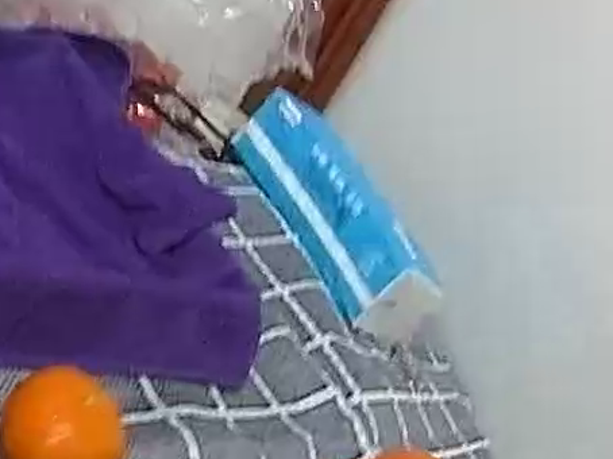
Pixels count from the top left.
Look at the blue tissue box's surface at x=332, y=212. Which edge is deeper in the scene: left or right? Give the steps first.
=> Normal (right, down, forward): (-0.46, -0.20, -0.87)
Result: Left
